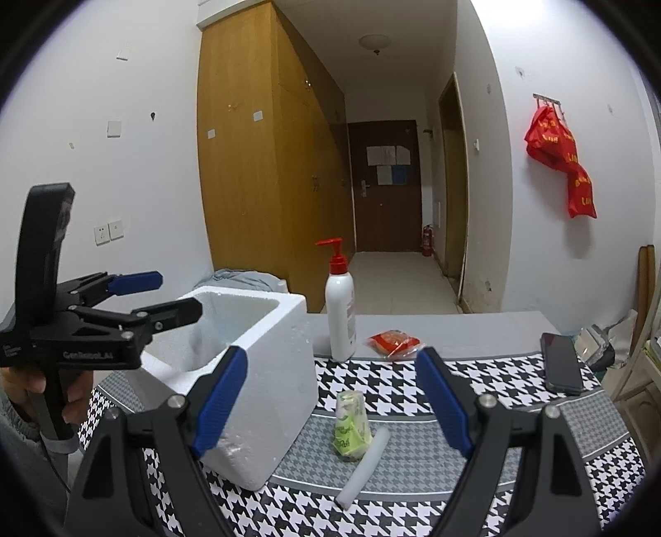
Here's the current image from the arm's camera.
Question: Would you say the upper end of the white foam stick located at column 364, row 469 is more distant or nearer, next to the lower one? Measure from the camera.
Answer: more distant

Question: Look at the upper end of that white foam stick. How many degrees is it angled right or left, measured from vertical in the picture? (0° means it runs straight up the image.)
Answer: right by 31 degrees

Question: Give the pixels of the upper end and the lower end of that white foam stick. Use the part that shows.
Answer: column 388, row 428 and column 339, row 507

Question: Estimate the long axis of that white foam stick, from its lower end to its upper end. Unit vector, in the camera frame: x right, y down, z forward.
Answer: x=0.52, y=-0.32, z=0.80

